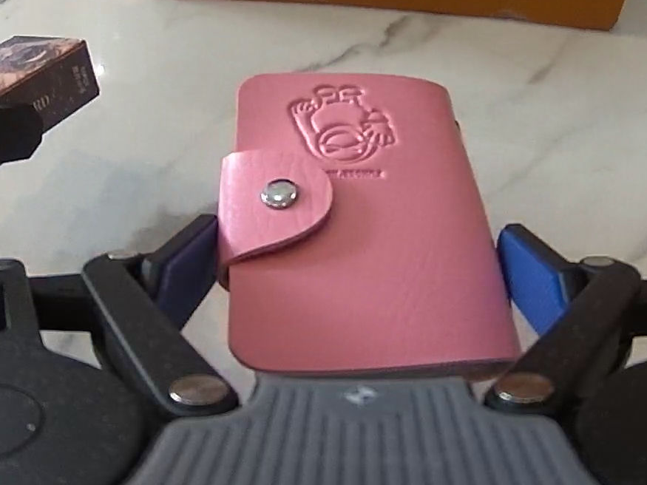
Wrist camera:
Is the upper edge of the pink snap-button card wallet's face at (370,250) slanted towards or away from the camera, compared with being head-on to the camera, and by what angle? 25° away from the camera
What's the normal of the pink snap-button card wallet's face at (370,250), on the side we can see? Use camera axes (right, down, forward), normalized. x=0.00, y=-0.43, z=-0.90
